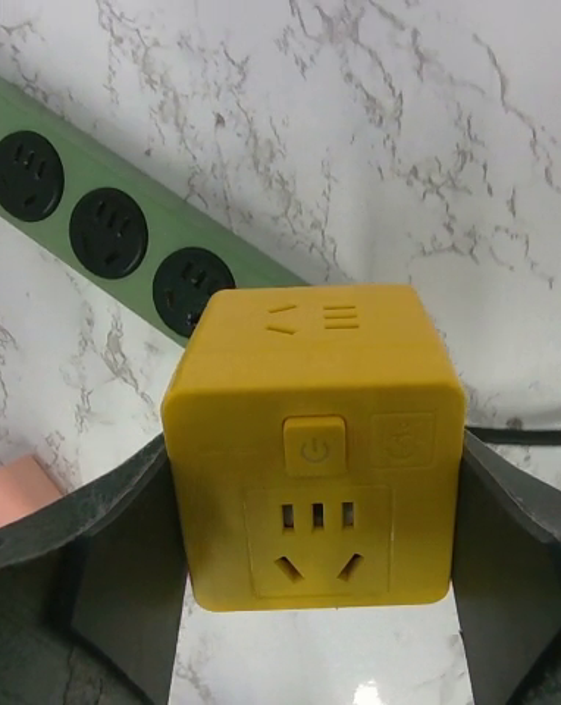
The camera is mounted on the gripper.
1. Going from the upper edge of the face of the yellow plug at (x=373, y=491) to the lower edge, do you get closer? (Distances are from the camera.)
No.
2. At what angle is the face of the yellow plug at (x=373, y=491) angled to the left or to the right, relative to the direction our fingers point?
1° right.
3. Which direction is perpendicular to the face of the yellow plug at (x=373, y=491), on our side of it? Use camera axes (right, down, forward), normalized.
x=-0.06, y=0.38, z=-0.92
